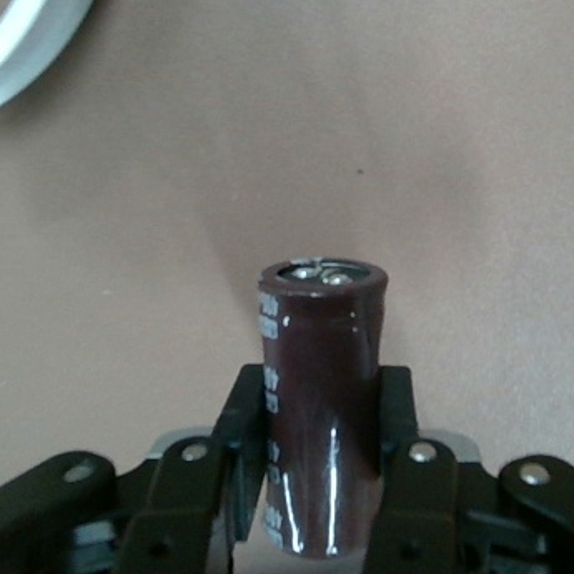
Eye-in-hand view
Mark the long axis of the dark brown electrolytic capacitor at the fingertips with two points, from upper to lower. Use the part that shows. (320, 258) and (326, 556)
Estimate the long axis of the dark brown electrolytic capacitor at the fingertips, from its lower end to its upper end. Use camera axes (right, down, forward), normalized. (-0.03, -0.97, -0.25)
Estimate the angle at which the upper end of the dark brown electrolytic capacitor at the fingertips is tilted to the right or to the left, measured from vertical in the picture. 1 degree left
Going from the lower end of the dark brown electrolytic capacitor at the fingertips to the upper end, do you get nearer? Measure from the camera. yes
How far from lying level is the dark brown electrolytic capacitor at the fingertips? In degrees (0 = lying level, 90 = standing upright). 0 degrees
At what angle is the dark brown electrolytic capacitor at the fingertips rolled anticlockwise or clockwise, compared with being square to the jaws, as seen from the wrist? 0 degrees
